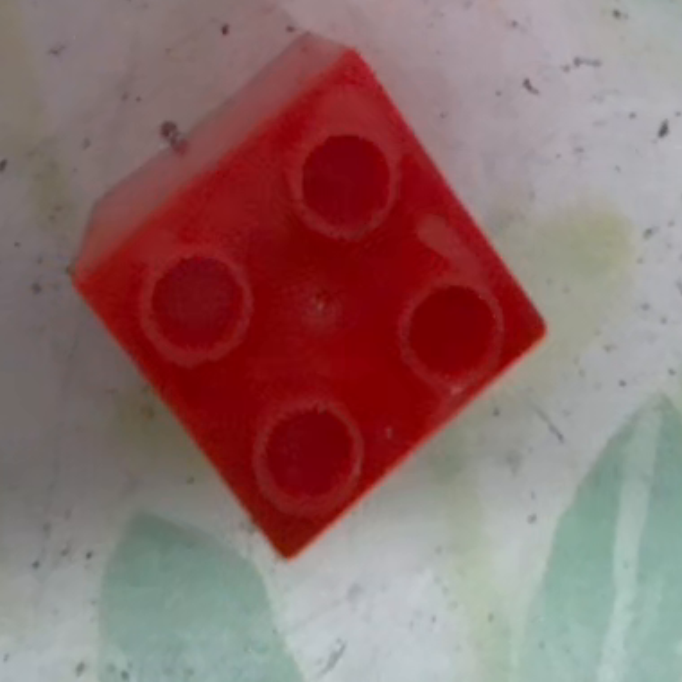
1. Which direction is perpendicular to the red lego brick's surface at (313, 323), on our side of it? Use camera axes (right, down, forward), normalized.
x=0.07, y=0.23, z=-0.97
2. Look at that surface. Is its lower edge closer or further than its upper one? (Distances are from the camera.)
further
